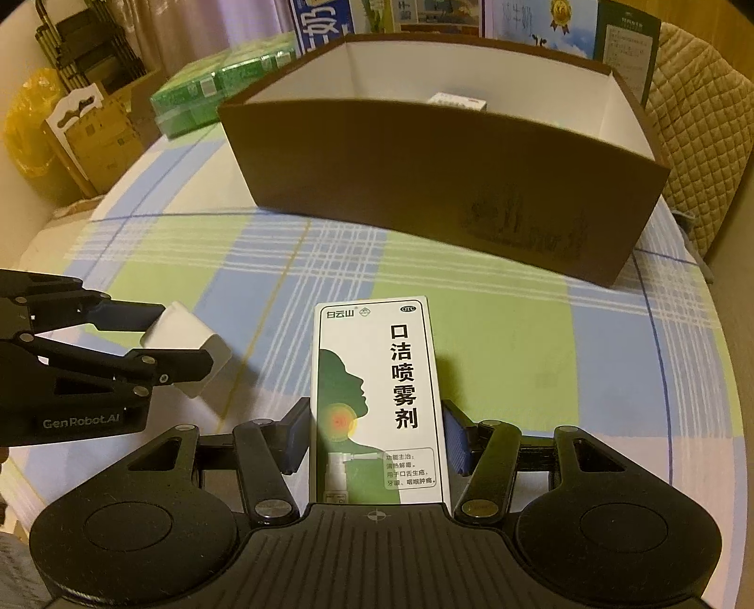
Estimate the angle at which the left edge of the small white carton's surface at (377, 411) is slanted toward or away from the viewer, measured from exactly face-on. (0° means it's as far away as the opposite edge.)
5° away

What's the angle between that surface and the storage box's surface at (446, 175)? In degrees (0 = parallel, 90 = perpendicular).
89°

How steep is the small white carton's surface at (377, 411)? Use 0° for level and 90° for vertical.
3°

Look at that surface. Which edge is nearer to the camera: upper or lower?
Lower

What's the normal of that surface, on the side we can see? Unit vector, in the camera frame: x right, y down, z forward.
[-0.09, -0.55, -0.83]

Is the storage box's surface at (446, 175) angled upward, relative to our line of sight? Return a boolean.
False

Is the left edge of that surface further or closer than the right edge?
Further

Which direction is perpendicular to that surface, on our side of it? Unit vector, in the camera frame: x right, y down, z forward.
[-0.39, 0.78, -0.49]

